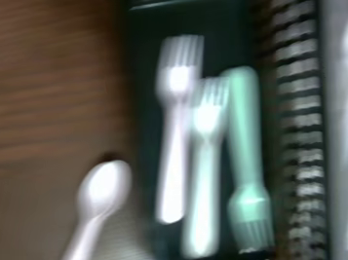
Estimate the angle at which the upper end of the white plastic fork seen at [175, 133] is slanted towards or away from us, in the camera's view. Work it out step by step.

Ends: upper [179, 35]; lower [170, 224]
Axis, lower to upper (right, down, forward): (0.03, -1.00, 0.01)
Result: 0 degrees

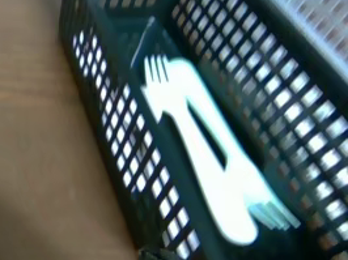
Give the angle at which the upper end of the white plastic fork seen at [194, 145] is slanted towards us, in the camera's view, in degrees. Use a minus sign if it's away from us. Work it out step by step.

Ends: upper [144, 58]; lower [250, 243]
Axis, lower to upper (right, down, forward): (-0.38, -0.79, 0.48)
Result: -27

